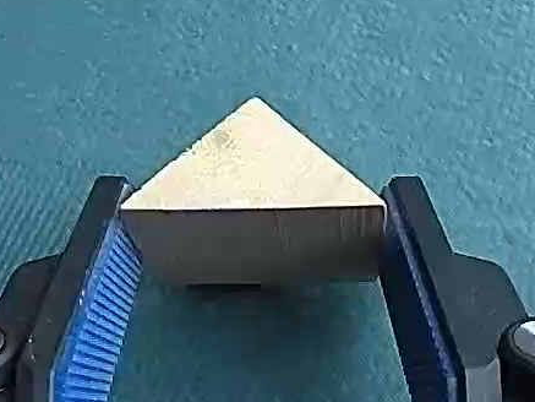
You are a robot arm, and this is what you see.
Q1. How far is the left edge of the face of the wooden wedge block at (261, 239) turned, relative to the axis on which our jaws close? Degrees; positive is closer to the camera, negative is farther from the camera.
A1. -3

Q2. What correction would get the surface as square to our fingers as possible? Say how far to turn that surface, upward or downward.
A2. turn it 29° upward

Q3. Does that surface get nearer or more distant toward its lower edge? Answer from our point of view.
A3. more distant

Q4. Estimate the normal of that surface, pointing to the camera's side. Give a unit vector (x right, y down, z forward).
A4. (-0.06, 0.85, -0.52)

